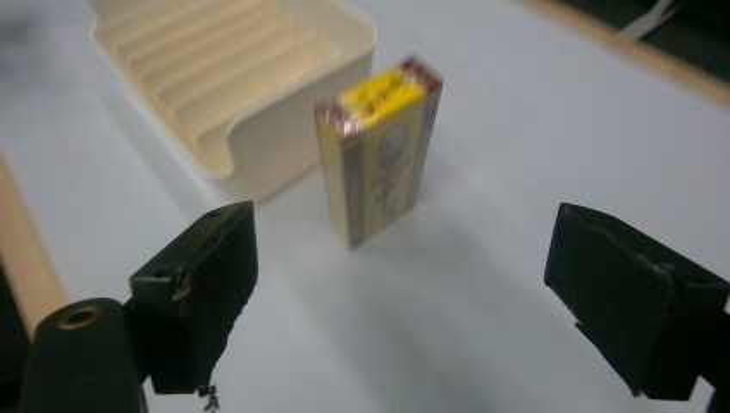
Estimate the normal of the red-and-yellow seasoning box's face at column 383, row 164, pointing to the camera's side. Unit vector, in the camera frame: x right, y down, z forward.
(0.58, 0.71, -0.41)
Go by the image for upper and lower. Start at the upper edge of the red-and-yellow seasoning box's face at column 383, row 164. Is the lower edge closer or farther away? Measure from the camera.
Farther away
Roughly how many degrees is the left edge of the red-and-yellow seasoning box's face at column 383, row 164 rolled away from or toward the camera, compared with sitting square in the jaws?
35 deg toward the camera
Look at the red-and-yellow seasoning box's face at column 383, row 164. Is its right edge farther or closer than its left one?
Farther
